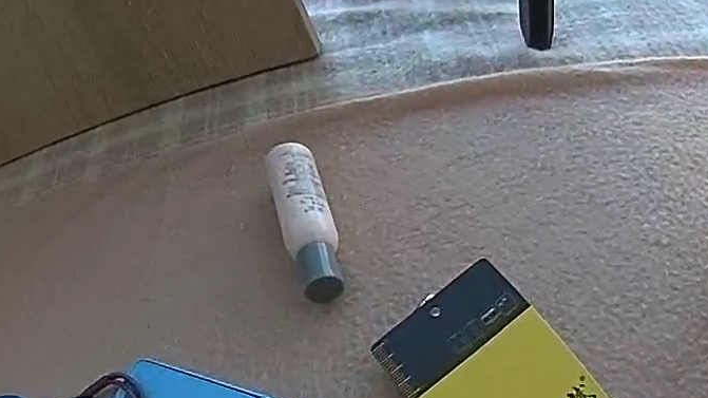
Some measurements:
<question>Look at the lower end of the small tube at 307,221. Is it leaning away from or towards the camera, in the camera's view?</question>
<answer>towards</answer>
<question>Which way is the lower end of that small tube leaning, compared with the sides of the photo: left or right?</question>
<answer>right</answer>
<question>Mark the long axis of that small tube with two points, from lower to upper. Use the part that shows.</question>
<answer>329,302 and 282,142</answer>
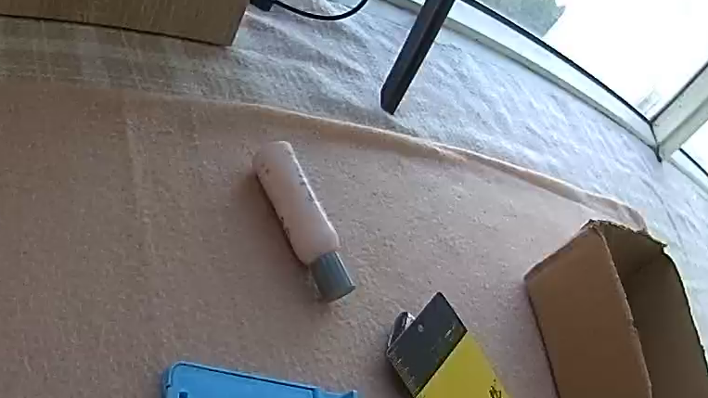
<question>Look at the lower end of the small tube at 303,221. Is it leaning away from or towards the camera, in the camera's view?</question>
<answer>towards</answer>
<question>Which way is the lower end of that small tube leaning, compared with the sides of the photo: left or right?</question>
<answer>right</answer>
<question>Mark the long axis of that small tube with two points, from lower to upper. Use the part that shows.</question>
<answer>341,299 and 262,146</answer>
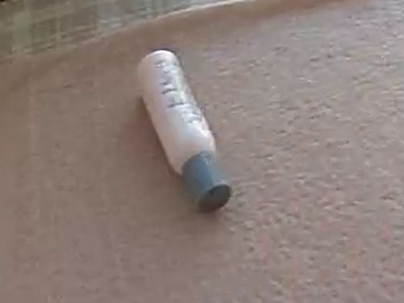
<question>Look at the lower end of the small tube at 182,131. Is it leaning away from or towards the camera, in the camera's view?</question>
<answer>towards</answer>
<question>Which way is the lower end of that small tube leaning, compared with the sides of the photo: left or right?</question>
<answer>right</answer>
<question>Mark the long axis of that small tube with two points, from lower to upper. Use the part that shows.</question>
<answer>219,208 and 149,53</answer>
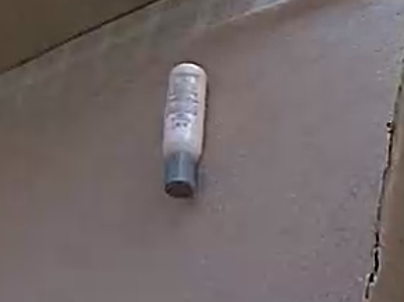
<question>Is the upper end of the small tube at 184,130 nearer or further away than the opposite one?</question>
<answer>further away</answer>
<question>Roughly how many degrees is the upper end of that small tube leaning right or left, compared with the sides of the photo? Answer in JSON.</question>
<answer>{"direction": "right", "degrees": 3}</answer>
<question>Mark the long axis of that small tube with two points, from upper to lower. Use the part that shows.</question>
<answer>188,63 and 182,198</answer>
